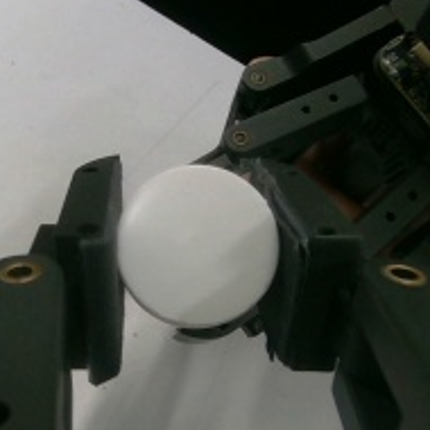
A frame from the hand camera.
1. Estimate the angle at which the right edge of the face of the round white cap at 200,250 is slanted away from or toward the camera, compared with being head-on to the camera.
away from the camera by 6°
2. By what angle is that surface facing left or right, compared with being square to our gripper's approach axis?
0°
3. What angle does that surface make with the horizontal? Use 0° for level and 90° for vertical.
43°
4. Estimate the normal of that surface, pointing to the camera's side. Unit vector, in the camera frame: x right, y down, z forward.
[0.13, -0.15, -0.98]
